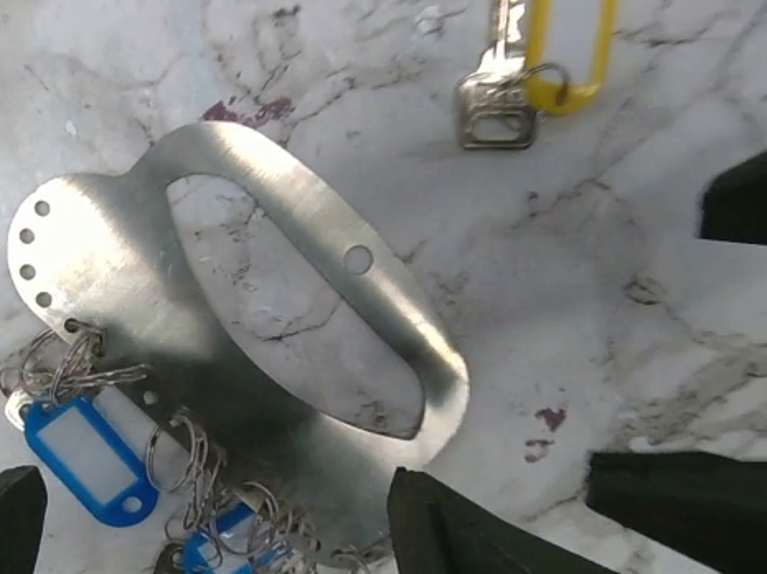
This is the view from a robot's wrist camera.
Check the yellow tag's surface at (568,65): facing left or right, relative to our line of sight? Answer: right
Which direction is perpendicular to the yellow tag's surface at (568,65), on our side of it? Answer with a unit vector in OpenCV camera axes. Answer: [0.22, 0.04, -0.97]
